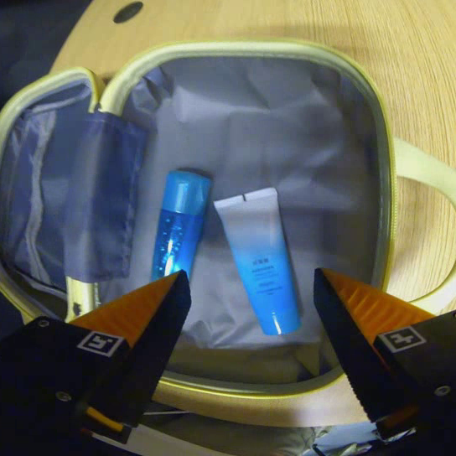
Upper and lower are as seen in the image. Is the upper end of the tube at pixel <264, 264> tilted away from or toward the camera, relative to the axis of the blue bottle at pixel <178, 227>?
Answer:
Away from the camera.
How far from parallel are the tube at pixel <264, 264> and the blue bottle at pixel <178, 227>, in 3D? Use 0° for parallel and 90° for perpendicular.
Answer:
27°.
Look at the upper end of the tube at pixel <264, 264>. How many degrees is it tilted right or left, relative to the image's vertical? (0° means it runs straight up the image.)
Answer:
16° left.
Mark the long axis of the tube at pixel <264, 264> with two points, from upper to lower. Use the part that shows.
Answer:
<244, 193> and <283, 334>
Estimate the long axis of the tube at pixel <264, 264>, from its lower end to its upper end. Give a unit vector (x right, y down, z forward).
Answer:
(-0.22, -0.97, 0.04)
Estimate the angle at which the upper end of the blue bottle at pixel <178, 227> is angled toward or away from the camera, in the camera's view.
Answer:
14° toward the camera.
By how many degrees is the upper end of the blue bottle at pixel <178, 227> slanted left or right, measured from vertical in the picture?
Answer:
10° right.
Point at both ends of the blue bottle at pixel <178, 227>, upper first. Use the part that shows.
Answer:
<189, 172> and <169, 283>
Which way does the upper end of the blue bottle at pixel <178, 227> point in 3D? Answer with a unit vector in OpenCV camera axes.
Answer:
(0.18, -0.96, -0.20)
